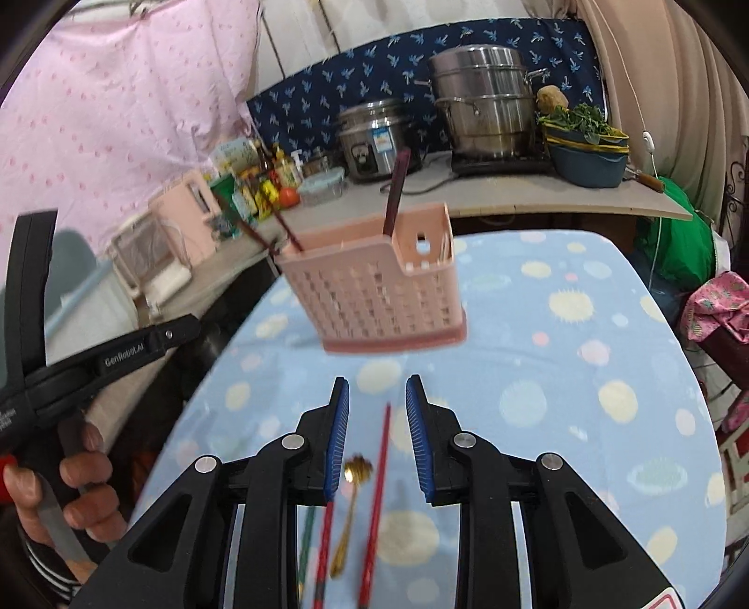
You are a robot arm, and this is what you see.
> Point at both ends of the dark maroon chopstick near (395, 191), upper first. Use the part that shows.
(405, 147) and (386, 235)
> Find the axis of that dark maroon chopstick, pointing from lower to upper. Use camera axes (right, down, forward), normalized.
[0.15, -0.73, -0.66]
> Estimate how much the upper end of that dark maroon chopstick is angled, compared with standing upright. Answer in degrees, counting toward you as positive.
6
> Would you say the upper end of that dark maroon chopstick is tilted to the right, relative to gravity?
Yes.
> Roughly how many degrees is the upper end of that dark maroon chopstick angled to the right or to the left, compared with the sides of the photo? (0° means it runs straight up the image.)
12 degrees right.
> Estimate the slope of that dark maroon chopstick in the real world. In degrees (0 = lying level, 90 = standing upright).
64 degrees.
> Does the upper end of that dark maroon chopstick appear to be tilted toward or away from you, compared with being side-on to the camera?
Toward.
